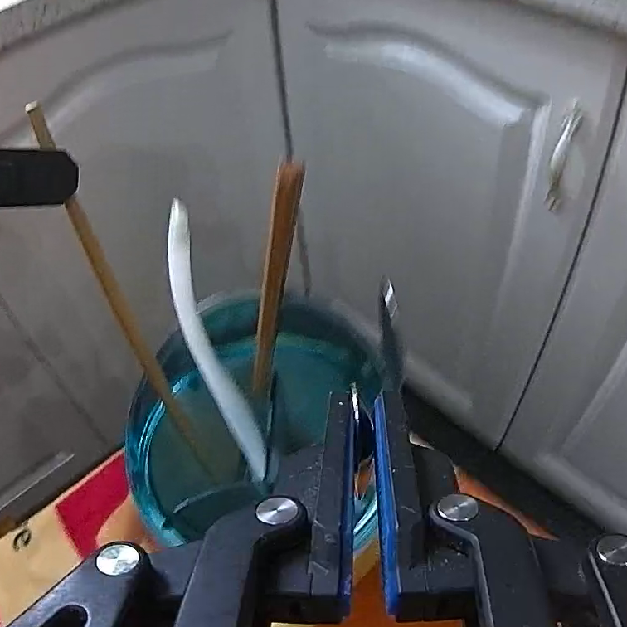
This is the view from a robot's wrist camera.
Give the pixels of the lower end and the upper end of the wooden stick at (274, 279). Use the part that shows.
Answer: (258, 398) and (293, 161)
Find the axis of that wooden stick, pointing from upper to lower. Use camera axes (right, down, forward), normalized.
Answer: x=-0.16, y=0.87, z=0.46
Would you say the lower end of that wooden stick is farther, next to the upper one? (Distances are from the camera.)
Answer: Yes
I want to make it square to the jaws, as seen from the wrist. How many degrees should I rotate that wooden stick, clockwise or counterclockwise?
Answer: Turn it 11° CCW
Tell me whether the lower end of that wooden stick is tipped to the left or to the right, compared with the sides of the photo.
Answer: Left
